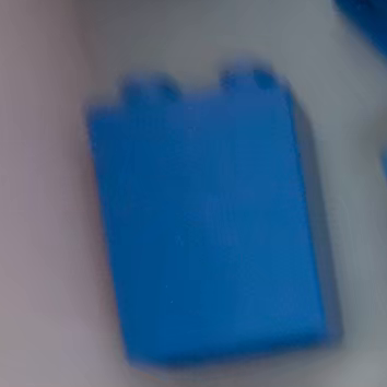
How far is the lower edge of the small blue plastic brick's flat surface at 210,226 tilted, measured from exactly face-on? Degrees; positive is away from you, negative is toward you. -13
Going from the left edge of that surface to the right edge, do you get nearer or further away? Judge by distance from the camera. nearer
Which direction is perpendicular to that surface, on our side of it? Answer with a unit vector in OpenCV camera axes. x=-0.36, y=-0.24, z=-0.90
